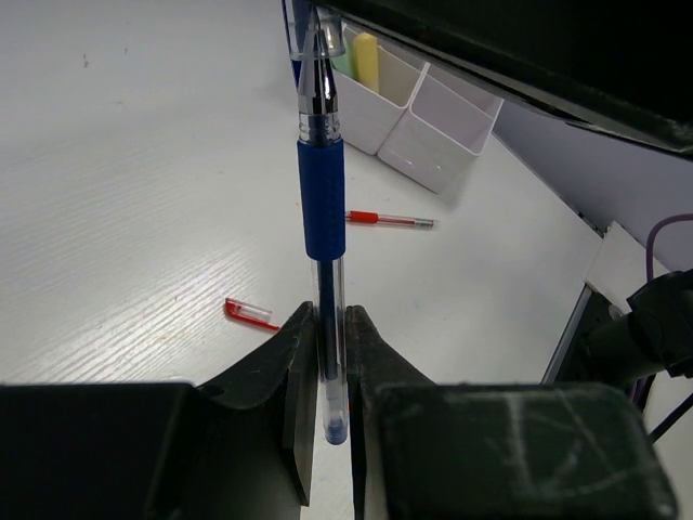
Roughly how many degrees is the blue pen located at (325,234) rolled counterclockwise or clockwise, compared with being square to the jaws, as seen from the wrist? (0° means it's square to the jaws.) 0°.
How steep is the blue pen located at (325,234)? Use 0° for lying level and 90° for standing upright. 57°.
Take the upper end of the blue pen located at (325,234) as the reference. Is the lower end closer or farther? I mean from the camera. Farther.
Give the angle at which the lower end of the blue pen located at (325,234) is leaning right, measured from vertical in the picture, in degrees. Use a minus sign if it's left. 3
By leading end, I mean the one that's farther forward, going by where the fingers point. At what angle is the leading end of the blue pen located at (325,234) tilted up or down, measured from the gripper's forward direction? 74° up.
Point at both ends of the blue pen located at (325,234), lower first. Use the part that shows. (337,443) and (313,9)
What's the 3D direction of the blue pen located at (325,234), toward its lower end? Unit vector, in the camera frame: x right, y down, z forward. x=0.02, y=0.83, z=0.56
